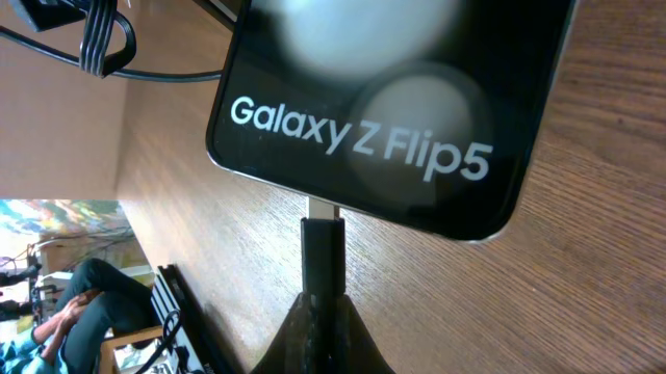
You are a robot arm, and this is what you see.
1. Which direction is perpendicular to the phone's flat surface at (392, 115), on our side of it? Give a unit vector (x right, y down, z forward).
[-0.34, -0.05, -0.94]
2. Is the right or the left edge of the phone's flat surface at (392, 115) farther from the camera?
The left edge.
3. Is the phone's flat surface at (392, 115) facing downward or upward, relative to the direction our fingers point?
Upward.
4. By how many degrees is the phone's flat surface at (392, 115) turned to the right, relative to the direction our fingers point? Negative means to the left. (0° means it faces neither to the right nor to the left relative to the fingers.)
-22
